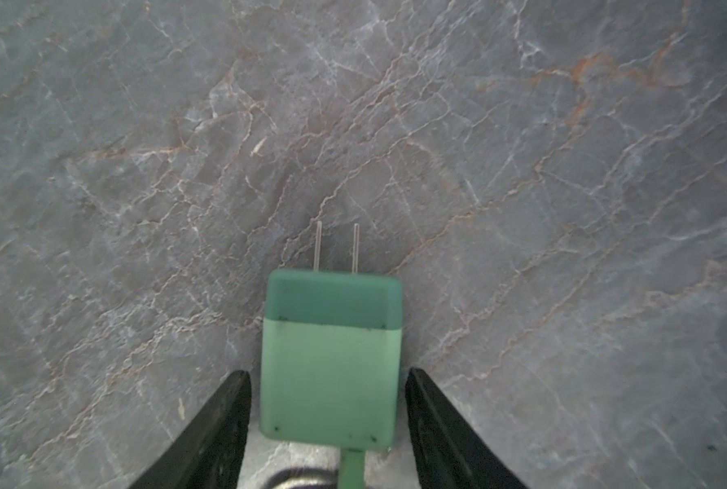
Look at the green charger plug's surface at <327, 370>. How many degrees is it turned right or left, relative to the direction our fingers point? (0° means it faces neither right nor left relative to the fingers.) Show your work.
Normal (right, down, forward): x=0.08, y=-0.03, z=-1.00
Fingers: x=-0.12, y=-0.48, z=0.87
Result: 4 deg left
